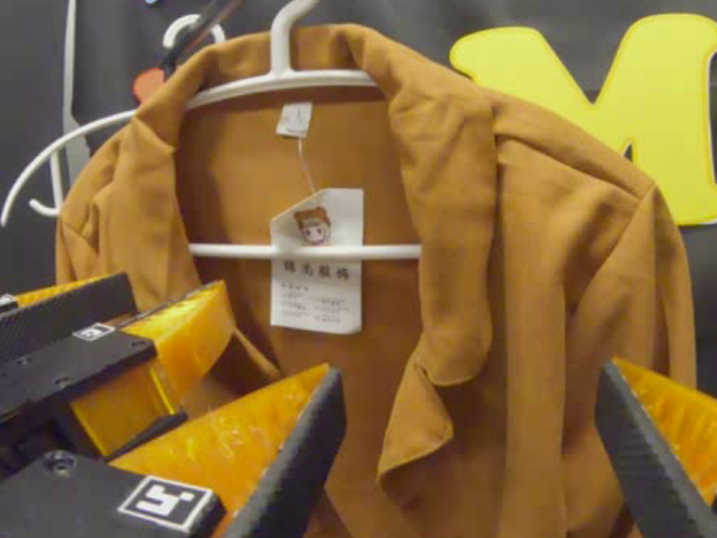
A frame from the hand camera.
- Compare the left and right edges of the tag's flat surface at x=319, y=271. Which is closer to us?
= The right edge.
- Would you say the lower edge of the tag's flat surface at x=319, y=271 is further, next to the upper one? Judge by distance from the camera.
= Yep.
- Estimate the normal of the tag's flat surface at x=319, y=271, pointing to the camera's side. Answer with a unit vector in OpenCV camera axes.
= x=-0.31, y=0.30, z=-0.90
